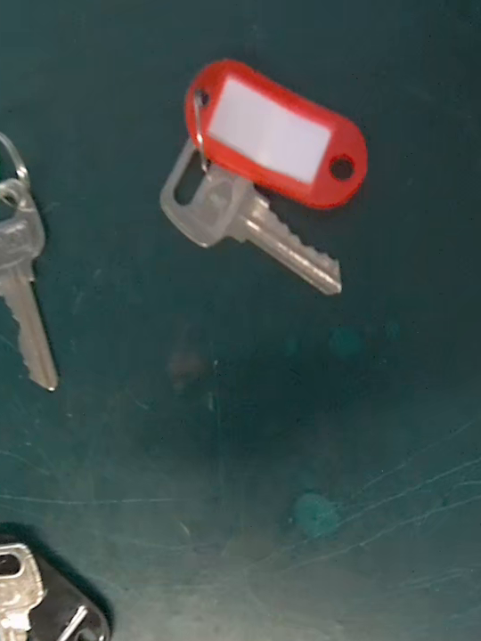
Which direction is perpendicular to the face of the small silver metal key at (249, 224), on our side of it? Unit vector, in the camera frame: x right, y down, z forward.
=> x=-0.08, y=-0.04, z=-1.00
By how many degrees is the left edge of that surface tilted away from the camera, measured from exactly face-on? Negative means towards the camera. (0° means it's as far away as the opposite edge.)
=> 4
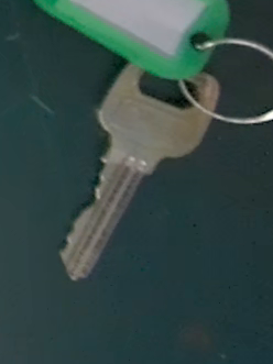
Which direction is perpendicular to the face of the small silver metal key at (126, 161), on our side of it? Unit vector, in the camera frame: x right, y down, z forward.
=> x=0.64, y=0.42, z=-0.65
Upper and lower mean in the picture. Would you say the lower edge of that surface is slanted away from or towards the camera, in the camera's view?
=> Away.
